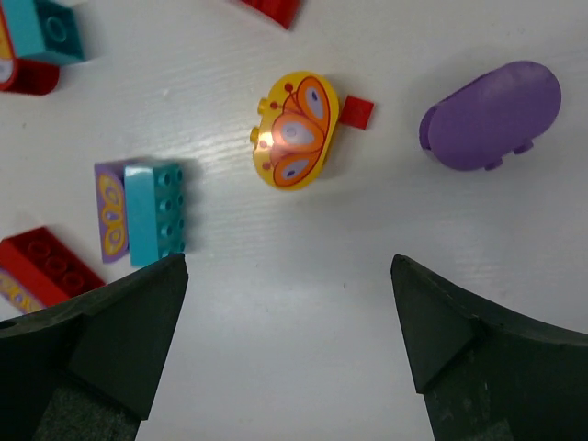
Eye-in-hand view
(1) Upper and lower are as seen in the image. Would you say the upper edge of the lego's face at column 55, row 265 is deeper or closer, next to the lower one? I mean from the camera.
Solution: Deeper
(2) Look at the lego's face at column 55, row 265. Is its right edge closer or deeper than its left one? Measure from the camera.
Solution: Deeper
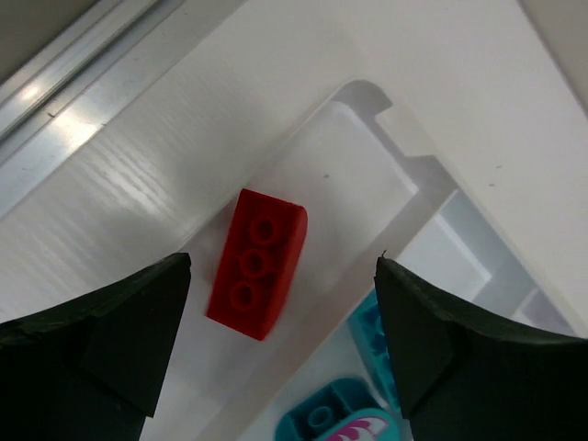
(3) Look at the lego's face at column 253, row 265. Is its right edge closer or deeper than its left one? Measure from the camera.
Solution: Closer
